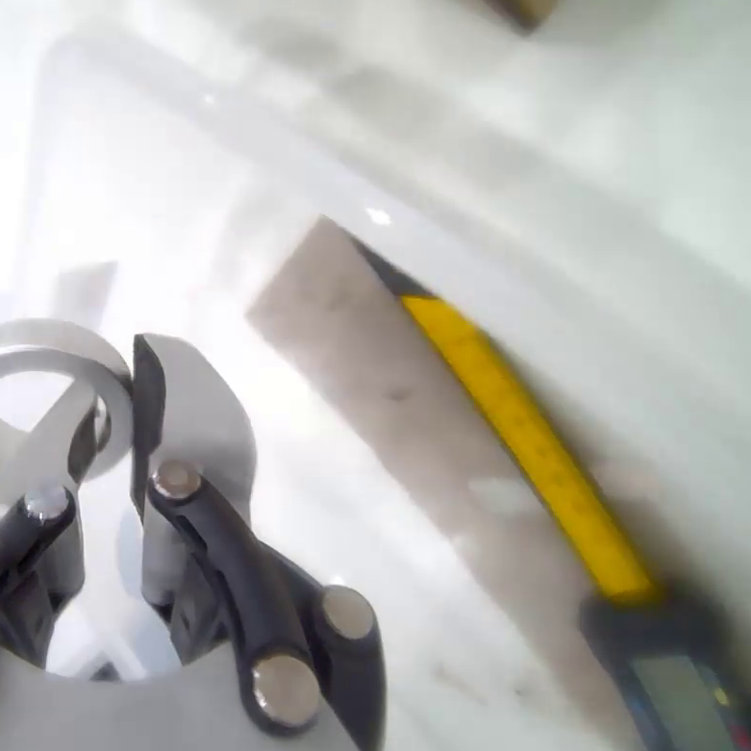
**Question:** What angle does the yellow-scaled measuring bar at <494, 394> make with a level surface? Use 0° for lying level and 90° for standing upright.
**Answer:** 0 degrees

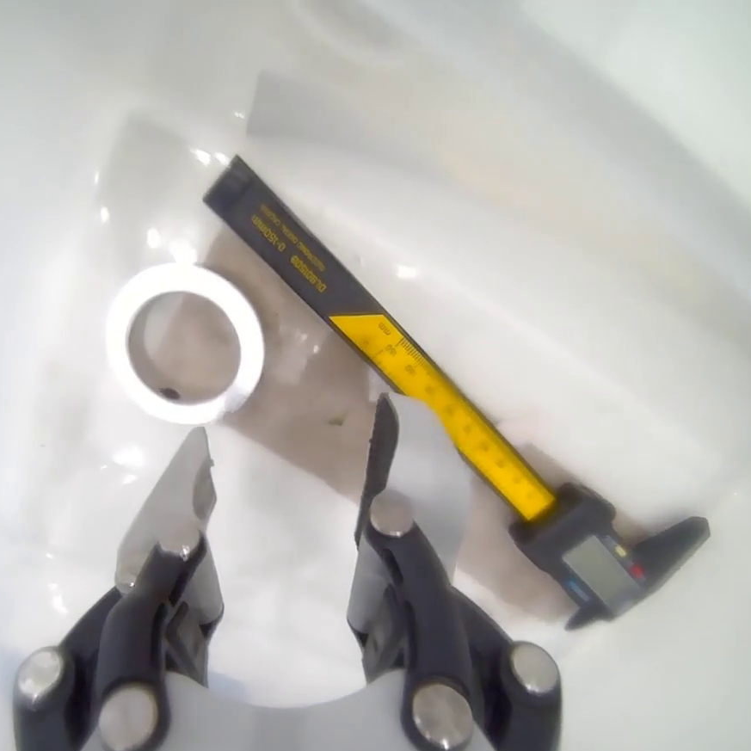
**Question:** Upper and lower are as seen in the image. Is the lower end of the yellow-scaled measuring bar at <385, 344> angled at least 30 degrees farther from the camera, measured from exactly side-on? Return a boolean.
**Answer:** False

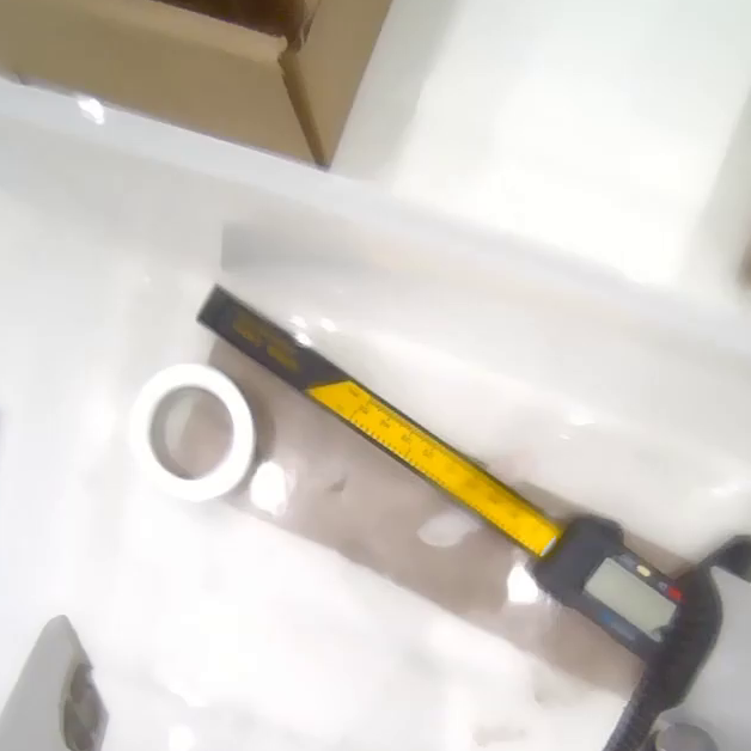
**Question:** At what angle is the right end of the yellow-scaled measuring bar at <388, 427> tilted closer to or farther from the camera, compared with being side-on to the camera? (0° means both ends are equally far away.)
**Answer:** 8 degrees closer

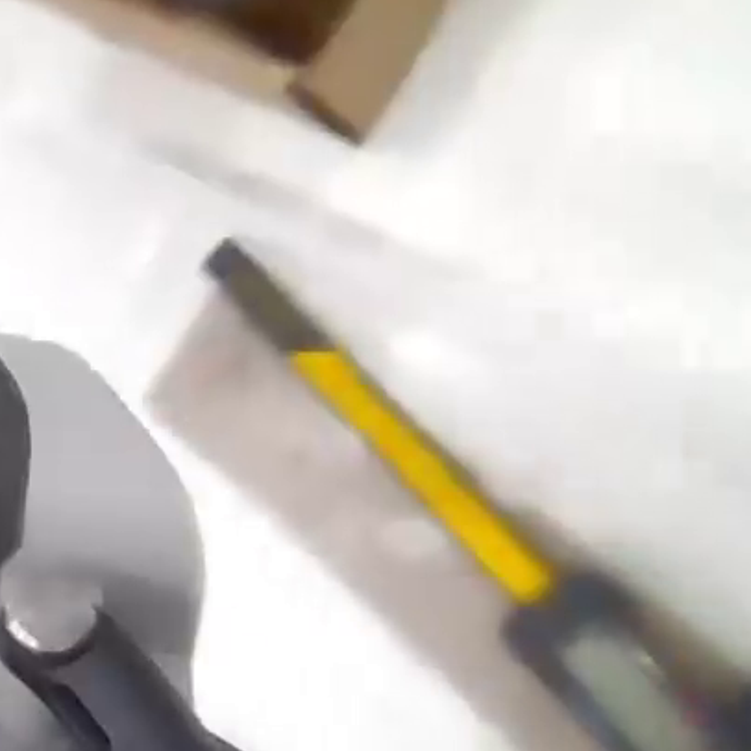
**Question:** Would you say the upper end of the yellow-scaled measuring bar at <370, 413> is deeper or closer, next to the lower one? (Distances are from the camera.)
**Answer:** Deeper

